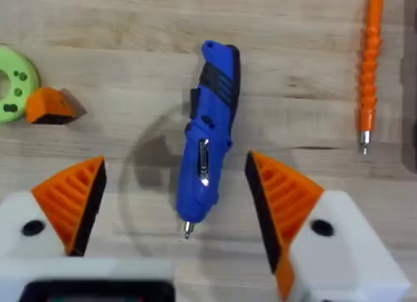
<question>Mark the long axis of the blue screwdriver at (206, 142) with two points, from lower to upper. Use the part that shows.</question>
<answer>(185, 239) and (227, 43)</answer>
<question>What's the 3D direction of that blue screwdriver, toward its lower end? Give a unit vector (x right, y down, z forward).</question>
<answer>(-0.21, 0.98, 0.01)</answer>
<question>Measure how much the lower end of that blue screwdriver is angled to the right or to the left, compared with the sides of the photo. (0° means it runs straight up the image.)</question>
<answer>left by 12 degrees</answer>
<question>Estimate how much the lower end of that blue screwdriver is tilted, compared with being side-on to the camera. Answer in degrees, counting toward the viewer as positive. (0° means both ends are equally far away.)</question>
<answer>1</answer>
